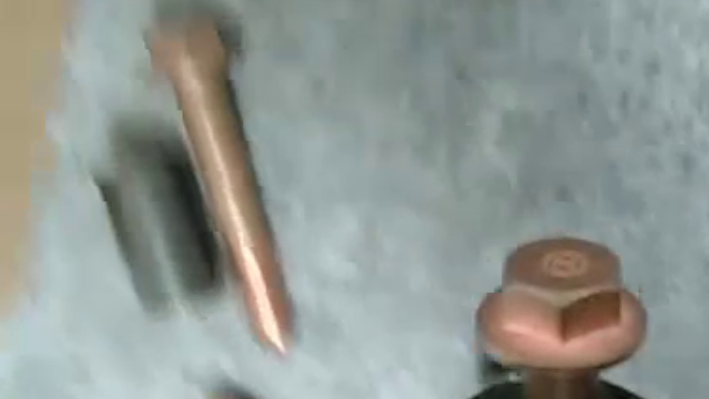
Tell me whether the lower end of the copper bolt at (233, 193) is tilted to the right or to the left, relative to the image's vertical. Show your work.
Ends: lower (284, 352); upper (178, 22)
Result: right
